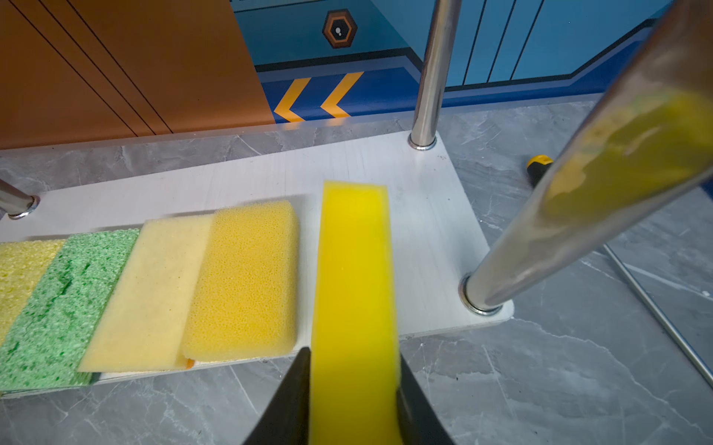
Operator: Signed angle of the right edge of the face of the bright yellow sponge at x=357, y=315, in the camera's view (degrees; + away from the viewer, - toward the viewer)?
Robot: 2
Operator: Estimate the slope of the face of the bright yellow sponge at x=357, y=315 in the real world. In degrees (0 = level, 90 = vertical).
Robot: 8 degrees
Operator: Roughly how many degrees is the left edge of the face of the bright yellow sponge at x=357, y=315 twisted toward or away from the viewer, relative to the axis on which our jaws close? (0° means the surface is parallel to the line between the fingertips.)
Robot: 0 degrees
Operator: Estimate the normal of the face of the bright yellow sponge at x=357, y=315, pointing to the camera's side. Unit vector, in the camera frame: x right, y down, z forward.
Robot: [0.03, -0.45, -0.89]
